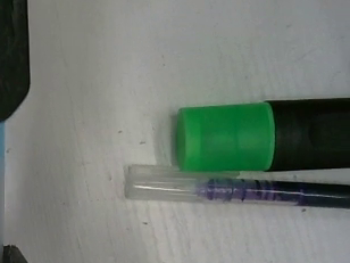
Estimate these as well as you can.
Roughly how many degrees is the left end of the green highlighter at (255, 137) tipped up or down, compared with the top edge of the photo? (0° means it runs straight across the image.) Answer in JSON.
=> {"direction": "down", "degrees": 4}
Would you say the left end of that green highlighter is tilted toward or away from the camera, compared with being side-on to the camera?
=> toward
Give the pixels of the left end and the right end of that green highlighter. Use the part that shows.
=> (175, 142) and (349, 131)
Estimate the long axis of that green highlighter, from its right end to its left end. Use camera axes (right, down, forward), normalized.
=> x=-0.98, y=0.05, z=-0.20
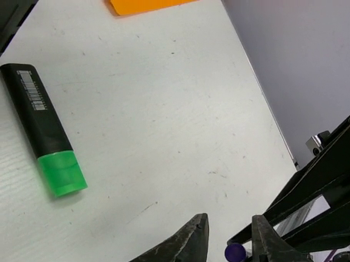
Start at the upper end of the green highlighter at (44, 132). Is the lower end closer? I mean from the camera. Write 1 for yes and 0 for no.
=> 1
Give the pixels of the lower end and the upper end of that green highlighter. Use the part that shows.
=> (70, 193) and (14, 63)
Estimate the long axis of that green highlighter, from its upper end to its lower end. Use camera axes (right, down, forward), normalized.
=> x=0.35, y=0.92, z=-0.17
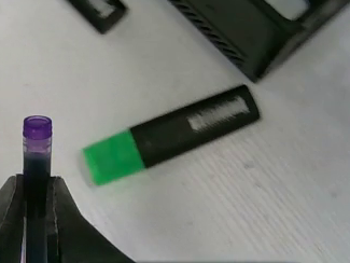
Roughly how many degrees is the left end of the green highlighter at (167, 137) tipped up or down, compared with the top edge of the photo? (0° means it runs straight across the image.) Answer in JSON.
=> {"direction": "down", "degrees": 23}
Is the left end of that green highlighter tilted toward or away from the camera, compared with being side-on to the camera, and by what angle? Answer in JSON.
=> {"direction": "toward", "degrees": 3}
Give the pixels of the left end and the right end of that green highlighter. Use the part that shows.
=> (88, 170) and (254, 101)
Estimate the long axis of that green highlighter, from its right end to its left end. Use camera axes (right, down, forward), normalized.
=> x=-0.92, y=0.40, z=-0.07
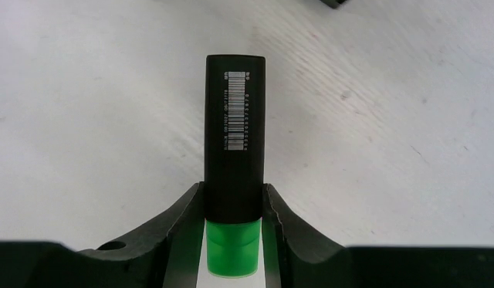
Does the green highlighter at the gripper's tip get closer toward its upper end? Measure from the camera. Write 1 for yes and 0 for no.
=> 1
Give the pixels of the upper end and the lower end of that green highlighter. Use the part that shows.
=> (242, 55) and (227, 277)
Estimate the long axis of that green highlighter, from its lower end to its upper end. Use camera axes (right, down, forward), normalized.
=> x=0.08, y=-0.96, z=-0.25
